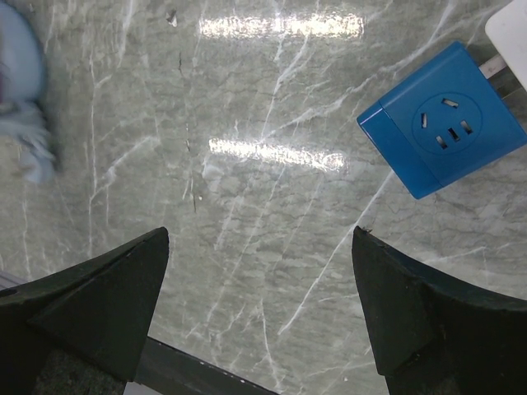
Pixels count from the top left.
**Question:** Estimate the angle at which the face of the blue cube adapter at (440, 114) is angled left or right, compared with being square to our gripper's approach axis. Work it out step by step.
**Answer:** Normal (right, down, forward): [-0.43, 0.40, -0.81]
Fingers: [0.02, -0.77, 0.64]
Result: Left by 26 degrees.

